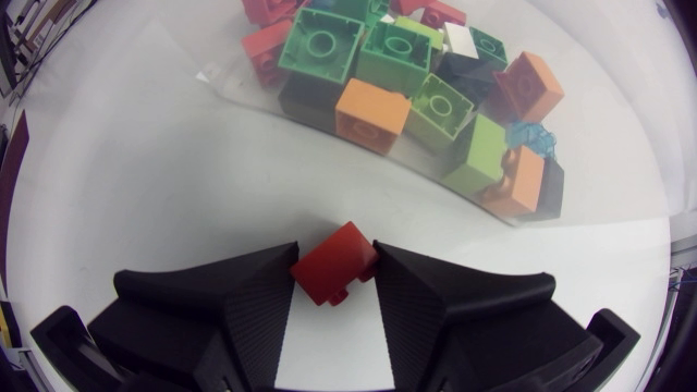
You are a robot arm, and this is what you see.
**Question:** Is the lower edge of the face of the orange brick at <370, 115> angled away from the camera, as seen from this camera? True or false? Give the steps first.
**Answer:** Normal (right, down, forward): (-0.43, 0.89, -0.15)
Result: True

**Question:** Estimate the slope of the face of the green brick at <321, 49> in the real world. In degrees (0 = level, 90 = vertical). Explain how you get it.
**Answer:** Normal (right, down, forward): (-0.42, 0.90, -0.15)
Up: (0.07, -0.22, -0.97)
Result: 86 degrees

